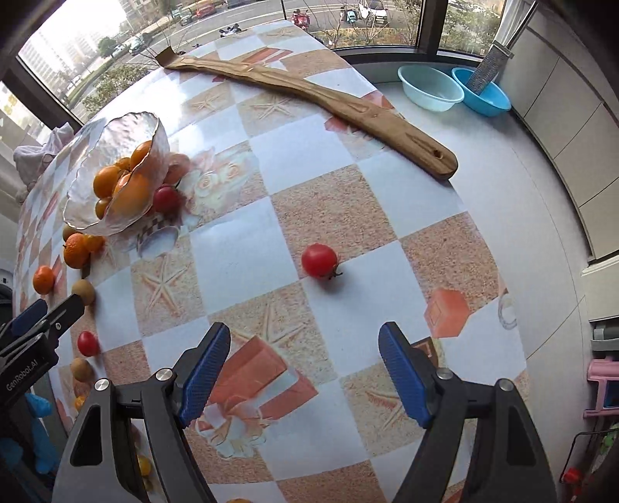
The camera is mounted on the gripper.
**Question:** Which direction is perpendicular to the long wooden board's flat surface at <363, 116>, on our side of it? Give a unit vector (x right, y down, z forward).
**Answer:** x=-0.07, y=-0.30, z=-0.95

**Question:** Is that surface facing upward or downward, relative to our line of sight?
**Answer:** up

